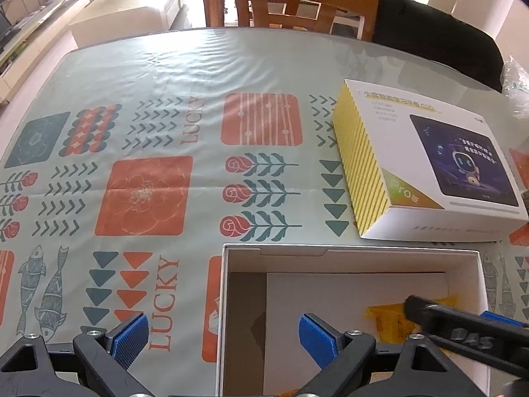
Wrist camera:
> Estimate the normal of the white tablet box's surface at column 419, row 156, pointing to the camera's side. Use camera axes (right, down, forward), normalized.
x=0.08, y=-0.51, z=-0.86
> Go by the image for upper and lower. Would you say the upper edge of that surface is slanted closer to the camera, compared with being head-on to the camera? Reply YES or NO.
NO
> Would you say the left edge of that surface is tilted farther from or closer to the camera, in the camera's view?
Closer.
